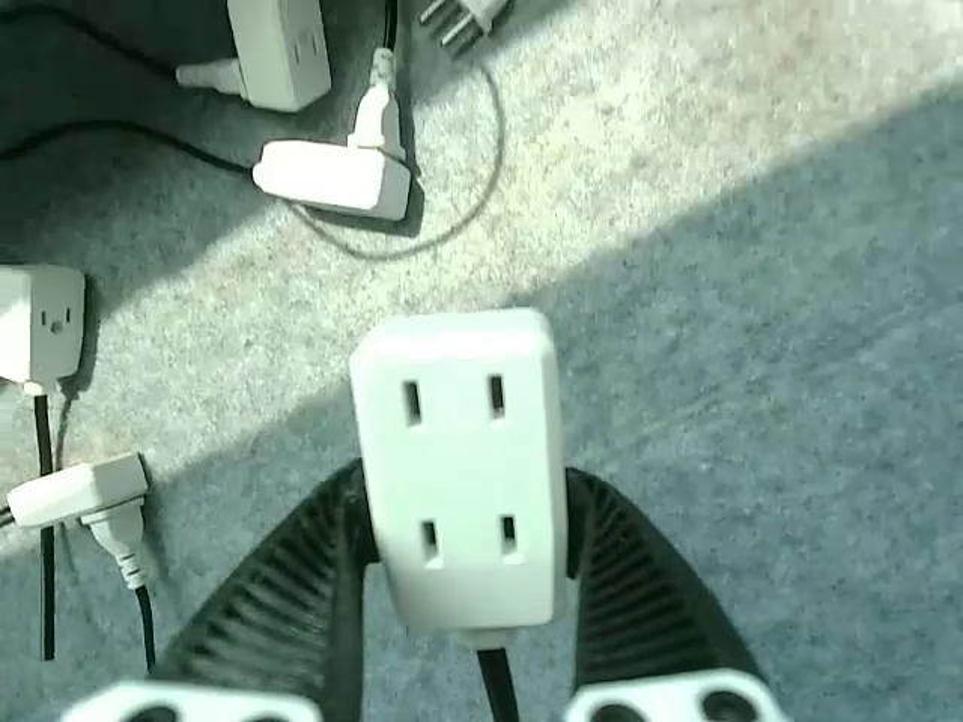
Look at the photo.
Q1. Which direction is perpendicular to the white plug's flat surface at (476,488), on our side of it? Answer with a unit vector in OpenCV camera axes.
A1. x=-0.07, y=0.27, z=-0.96

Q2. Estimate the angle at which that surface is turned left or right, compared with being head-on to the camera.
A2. 5 degrees left.

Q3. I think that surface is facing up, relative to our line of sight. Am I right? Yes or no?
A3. No.

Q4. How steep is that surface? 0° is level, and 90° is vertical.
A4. 14 degrees.

